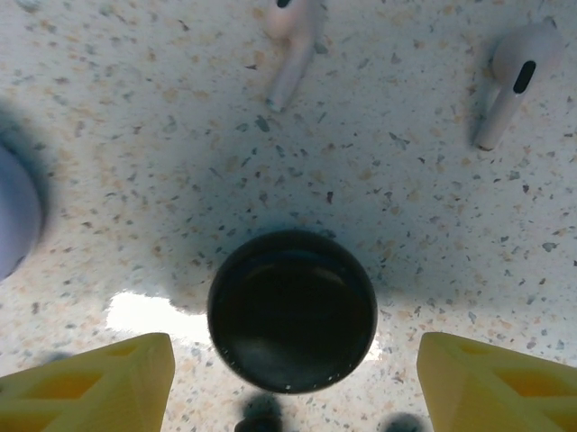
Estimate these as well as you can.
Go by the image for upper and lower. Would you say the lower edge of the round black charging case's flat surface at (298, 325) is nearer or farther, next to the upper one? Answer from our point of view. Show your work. Normal (right, down, forward): x=-0.02, y=0.20, z=-0.98
Result: farther
